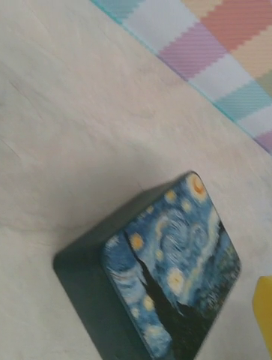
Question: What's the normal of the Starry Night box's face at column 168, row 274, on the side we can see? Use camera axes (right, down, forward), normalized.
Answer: x=0.70, y=-0.28, z=-0.66

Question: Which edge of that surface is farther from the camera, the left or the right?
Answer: The right edge

